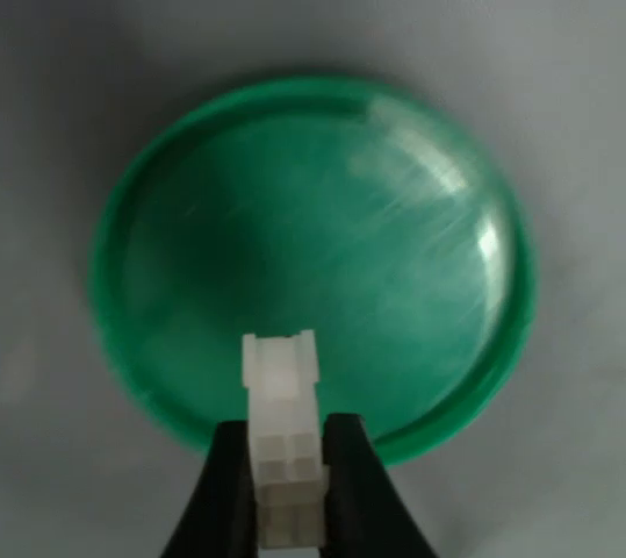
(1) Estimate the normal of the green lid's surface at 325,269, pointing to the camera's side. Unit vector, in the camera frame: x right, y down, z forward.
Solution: (-0.02, 0.49, -0.87)
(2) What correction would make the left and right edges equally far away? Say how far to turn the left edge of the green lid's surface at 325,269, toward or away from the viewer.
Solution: 0°.
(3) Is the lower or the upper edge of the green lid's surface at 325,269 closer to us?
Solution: Upper.
